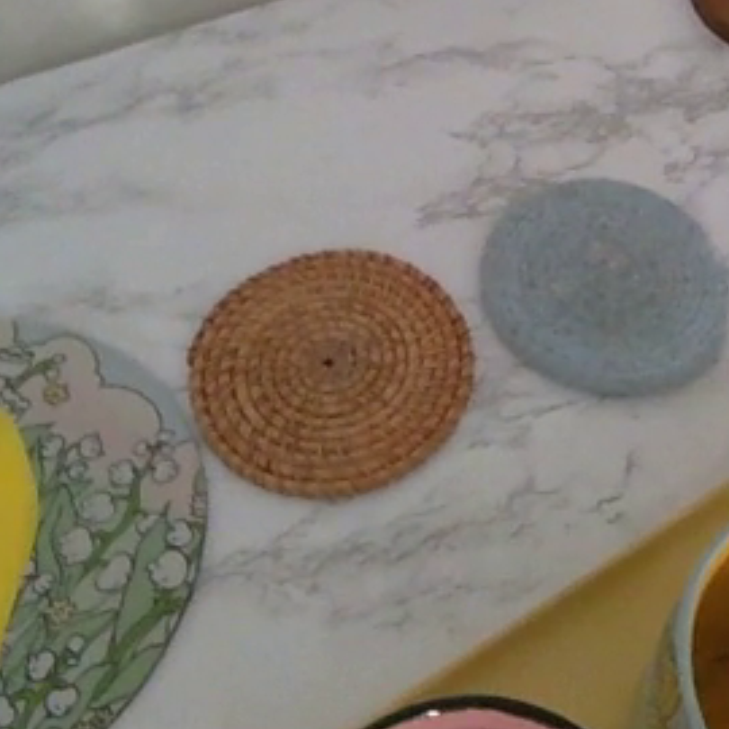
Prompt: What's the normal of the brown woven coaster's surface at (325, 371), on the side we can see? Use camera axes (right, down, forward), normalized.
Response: [-0.05, -0.52, -0.85]

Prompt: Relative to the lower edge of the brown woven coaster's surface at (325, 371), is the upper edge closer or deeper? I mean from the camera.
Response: deeper

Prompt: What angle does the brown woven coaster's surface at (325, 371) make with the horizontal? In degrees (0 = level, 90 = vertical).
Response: 0°

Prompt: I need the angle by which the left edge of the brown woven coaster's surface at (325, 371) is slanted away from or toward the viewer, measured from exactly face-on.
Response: away from the viewer by 5°

